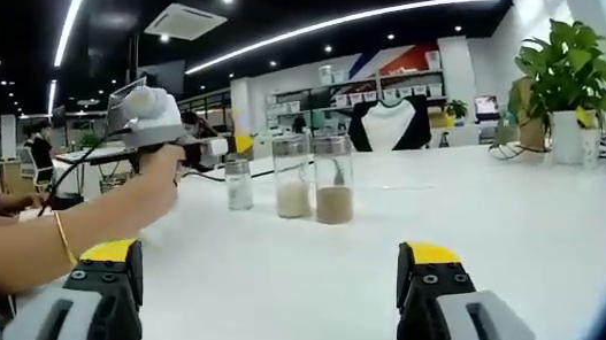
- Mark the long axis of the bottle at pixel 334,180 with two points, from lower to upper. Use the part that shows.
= 335,224 and 331,136
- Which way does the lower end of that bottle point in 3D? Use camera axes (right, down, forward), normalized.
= (0.06, 0.99, 0.16)
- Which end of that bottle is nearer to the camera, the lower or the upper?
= The upper end
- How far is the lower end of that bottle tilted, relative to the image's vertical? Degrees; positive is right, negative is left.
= 2
